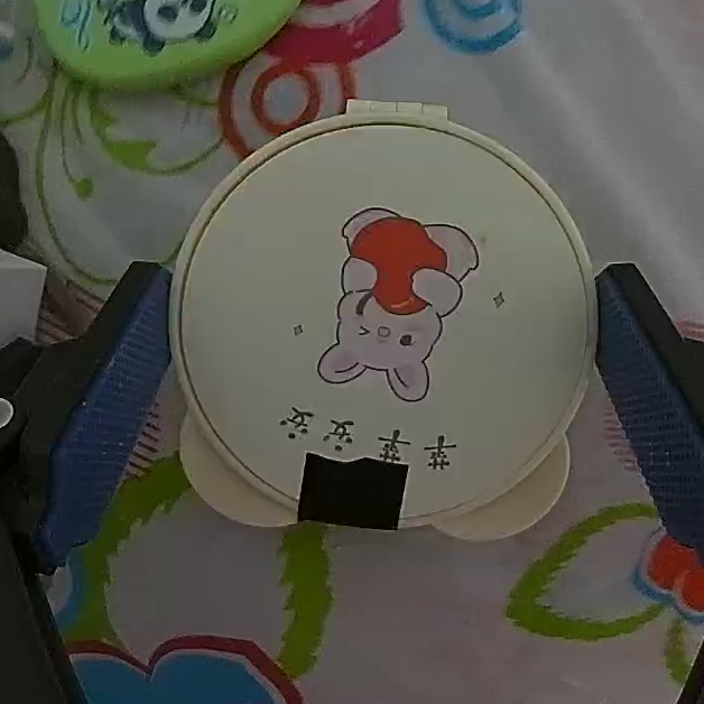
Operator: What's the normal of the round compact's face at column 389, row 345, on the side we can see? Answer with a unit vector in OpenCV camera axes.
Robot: [-0.04, 0.15, -0.99]
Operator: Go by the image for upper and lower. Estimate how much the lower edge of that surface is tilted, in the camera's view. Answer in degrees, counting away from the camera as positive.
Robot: 8
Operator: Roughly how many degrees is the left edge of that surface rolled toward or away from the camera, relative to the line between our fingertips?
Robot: 0 degrees
